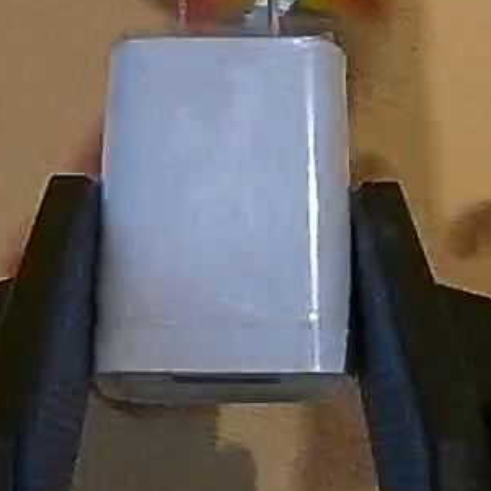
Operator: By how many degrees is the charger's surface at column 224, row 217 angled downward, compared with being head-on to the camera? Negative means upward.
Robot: -16
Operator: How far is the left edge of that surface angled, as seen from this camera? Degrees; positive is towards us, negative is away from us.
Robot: -2
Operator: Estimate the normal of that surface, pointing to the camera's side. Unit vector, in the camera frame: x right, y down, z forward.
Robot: x=-0.01, y=-0.25, z=-0.97
